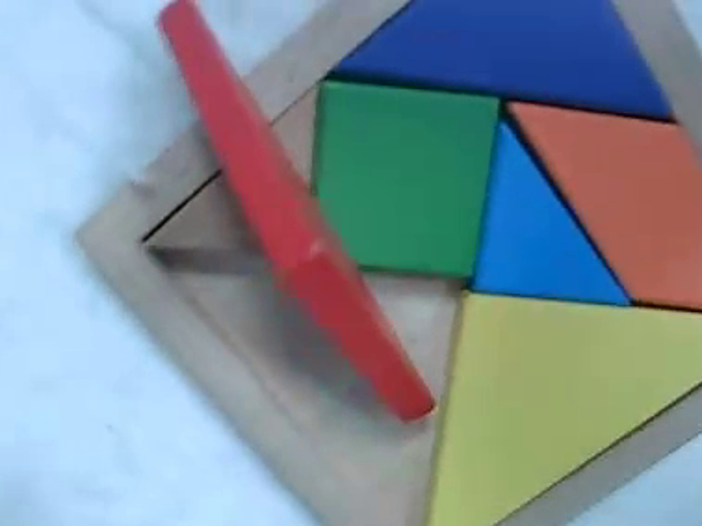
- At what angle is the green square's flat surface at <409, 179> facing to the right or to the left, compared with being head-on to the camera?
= Right by 6 degrees
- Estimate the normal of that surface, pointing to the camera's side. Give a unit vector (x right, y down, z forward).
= (0.04, 0.12, -0.99)
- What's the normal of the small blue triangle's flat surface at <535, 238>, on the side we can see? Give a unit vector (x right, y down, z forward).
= (0.06, 0.21, -0.98)
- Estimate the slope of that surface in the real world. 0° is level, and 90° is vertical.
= 5 degrees
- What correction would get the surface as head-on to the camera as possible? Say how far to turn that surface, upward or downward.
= Turn it up by 11 degrees
